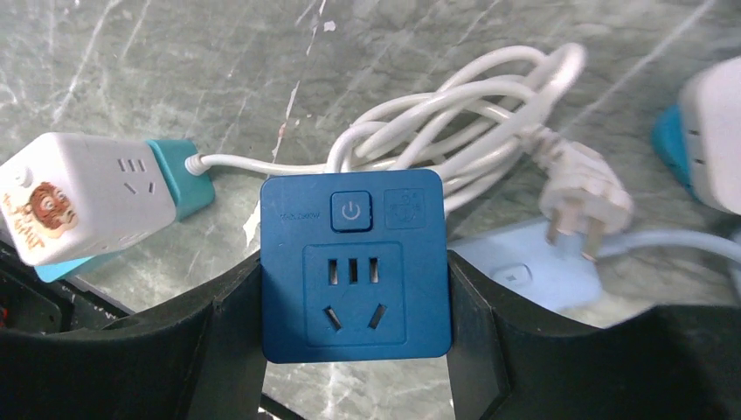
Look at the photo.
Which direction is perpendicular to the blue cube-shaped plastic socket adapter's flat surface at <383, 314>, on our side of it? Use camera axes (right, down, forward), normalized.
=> [-0.03, -0.08, -1.00]
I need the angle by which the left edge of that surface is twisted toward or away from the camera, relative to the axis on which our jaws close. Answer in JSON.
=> {"direction": "none", "degrees": 0}
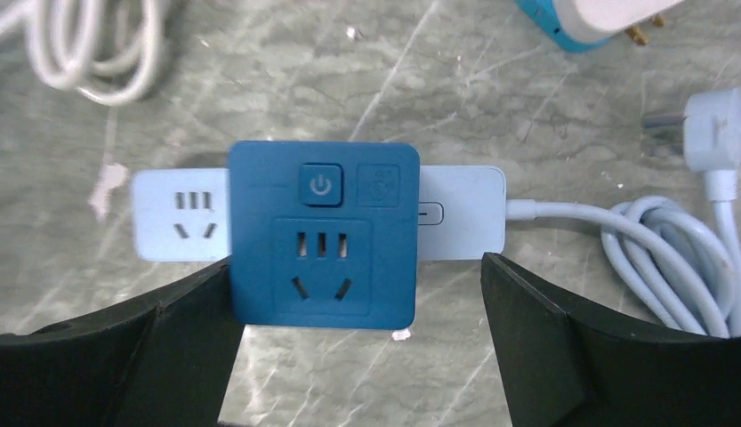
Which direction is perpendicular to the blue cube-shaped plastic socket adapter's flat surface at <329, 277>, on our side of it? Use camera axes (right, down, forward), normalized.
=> [-0.07, 0.12, -0.99]
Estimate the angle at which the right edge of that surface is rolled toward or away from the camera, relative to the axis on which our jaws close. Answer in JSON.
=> {"direction": "toward", "degrees": 2}
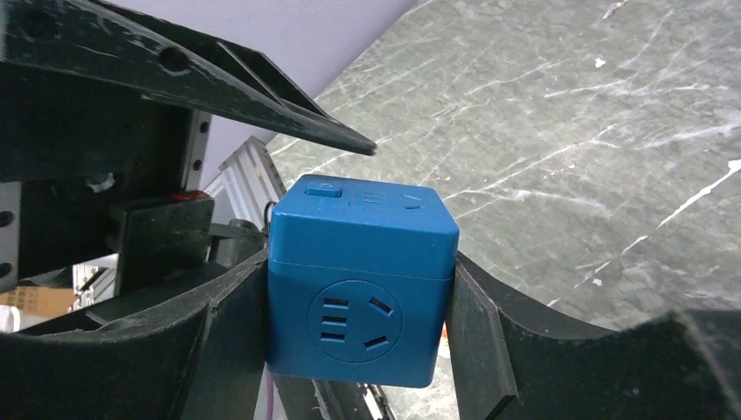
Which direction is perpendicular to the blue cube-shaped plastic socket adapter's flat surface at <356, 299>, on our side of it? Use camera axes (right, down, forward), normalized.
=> [-0.03, 0.23, -0.97]
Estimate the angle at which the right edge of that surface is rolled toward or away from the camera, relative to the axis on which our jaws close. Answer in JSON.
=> {"direction": "none", "degrees": 0}
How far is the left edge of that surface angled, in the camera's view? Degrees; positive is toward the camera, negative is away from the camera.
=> -4
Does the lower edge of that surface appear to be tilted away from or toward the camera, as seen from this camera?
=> Away
